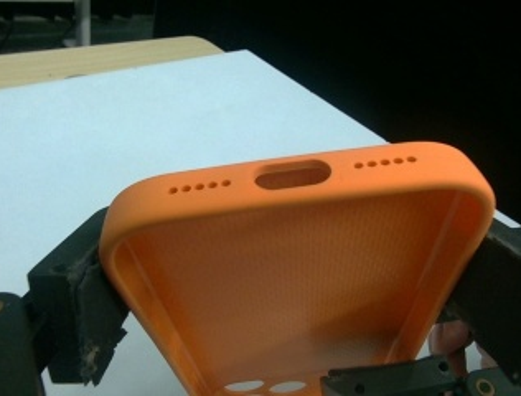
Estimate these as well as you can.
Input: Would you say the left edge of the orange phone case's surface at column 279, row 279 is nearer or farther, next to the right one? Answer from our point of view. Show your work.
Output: Normal (right, down, forward): (0.09, 0.66, -0.75)
Result: nearer
